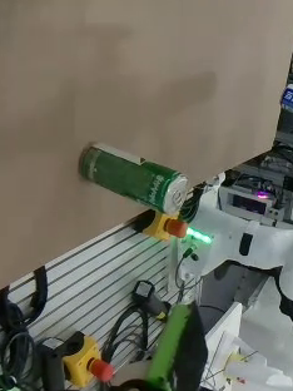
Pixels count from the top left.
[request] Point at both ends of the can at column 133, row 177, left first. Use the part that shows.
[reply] column 81, row 156 and column 186, row 197
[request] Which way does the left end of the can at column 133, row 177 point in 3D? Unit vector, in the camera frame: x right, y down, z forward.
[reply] (-0.81, -0.32, 0.49)
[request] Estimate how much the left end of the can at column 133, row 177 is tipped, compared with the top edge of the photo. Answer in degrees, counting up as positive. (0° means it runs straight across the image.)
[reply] 21
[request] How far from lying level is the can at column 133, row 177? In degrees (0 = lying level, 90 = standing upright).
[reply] 88°
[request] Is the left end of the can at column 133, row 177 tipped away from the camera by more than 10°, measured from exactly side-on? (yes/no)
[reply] yes
